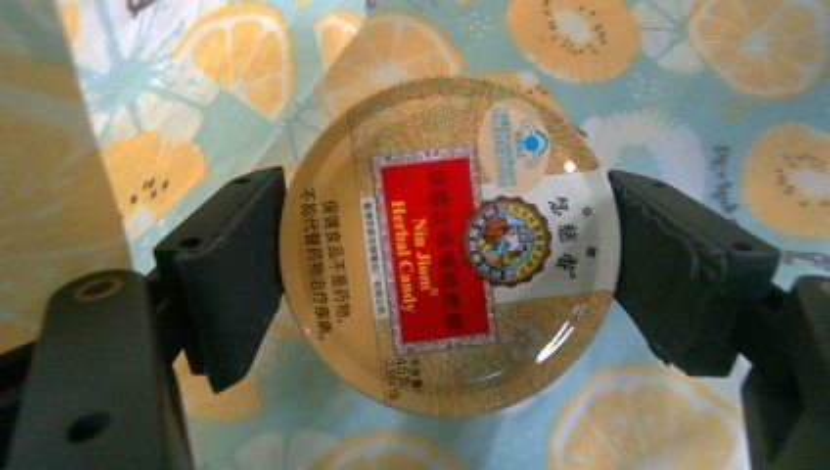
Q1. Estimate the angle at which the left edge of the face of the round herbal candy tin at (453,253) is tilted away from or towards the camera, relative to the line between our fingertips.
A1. 0°.

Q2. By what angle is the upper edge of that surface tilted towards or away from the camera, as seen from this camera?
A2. 2° towards the camera.

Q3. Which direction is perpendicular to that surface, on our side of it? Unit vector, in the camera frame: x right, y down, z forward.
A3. (0.01, 0.00, -1.00)

